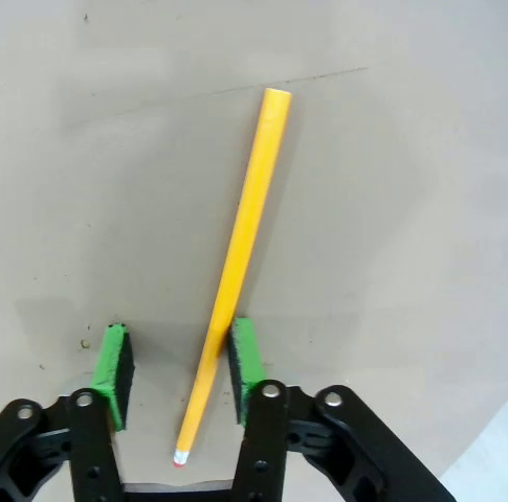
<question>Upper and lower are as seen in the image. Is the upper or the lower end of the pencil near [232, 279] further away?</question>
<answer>the lower end</answer>
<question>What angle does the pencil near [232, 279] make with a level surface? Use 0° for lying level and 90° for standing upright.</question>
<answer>0 degrees</answer>
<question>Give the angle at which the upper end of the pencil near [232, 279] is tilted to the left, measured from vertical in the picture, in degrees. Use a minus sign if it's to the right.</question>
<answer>-15</answer>
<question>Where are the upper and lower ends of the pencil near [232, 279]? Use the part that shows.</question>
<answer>[276, 89] and [177, 466]</answer>
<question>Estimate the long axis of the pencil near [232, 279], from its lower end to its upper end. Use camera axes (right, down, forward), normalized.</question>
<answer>[0.24, -0.88, -0.40]</answer>
